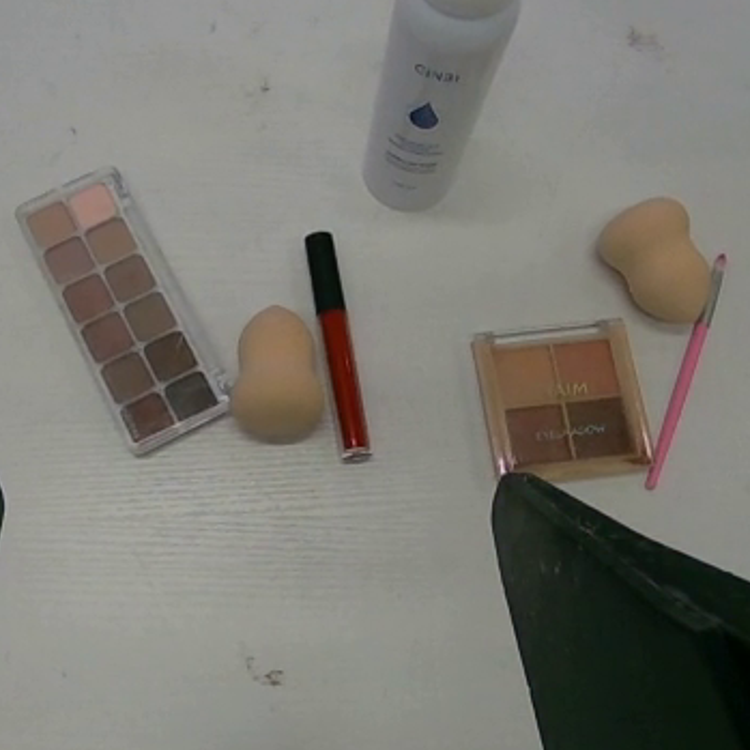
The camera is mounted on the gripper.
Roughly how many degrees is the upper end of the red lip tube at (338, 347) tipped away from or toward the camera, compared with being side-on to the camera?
Away by 16°.
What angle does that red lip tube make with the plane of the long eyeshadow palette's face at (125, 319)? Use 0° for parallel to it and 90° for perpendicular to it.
1°.
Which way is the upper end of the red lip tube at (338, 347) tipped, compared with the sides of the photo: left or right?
Left.
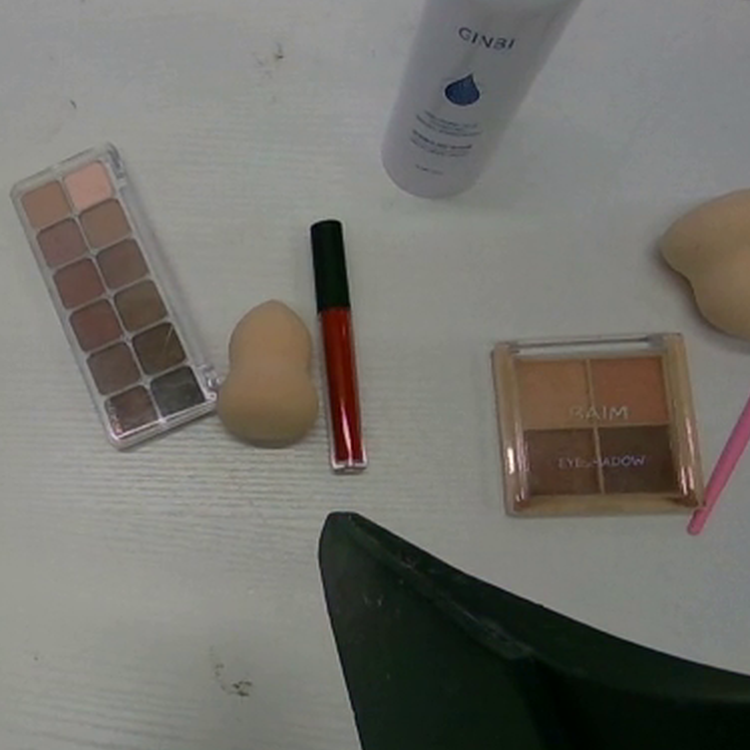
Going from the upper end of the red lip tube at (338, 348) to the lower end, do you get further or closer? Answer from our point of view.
Closer.
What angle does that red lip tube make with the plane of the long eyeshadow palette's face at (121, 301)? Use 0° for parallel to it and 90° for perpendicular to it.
2°.
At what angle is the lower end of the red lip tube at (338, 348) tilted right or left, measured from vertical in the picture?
Right by 6°.
